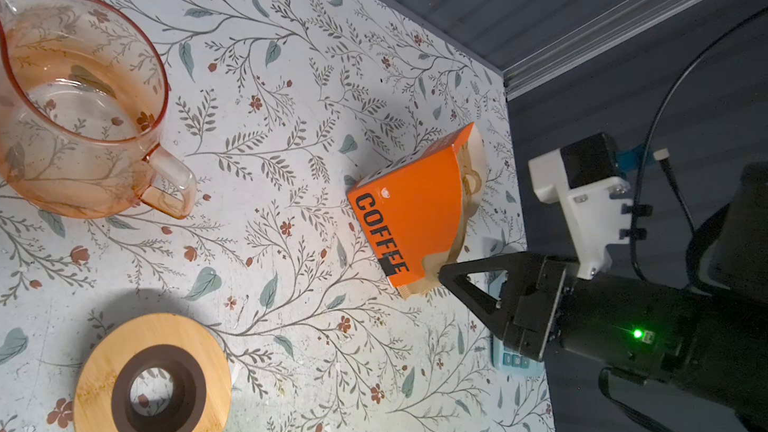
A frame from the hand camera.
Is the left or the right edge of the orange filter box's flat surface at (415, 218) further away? left
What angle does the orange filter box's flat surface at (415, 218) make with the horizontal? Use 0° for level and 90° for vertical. 86 degrees
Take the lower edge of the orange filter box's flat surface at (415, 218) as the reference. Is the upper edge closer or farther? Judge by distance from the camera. closer
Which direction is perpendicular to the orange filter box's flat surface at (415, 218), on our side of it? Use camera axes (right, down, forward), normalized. (-0.42, 0.41, -0.81)
